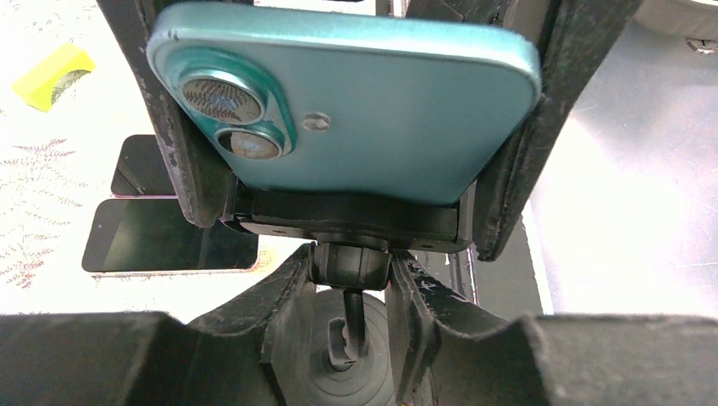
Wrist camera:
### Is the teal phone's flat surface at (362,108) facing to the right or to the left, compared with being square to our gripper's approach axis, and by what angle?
4° left

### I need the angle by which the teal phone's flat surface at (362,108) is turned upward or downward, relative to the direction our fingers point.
17° down

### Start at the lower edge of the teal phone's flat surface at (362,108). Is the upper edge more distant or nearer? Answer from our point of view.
nearer

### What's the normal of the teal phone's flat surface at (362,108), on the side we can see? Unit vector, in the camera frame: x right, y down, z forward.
x=-0.08, y=0.92, z=-0.39

